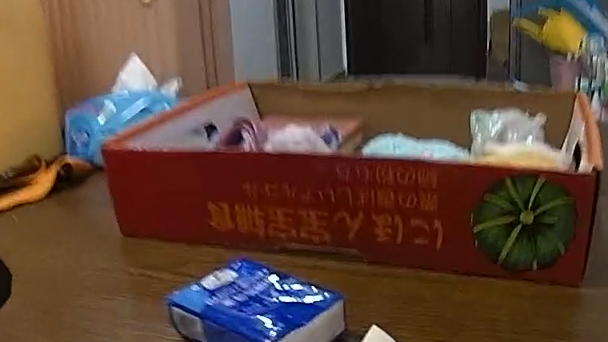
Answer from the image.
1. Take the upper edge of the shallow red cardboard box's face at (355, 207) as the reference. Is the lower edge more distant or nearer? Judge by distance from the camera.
More distant.
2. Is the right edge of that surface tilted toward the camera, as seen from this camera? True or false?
True.
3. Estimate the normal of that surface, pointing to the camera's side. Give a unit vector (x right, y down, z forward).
[-0.37, 0.38, -0.85]
